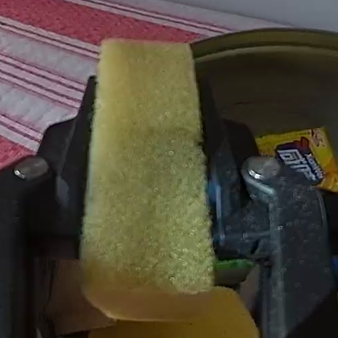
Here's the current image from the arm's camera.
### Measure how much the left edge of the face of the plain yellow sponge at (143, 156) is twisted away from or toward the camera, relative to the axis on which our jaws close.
1 deg toward the camera

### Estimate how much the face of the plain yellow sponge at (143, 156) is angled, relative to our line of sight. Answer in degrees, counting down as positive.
-35

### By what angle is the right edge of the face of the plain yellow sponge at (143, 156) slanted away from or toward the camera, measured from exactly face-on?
1 deg away from the camera

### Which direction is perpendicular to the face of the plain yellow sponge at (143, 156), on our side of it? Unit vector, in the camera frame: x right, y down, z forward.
[0.06, -0.54, -0.84]

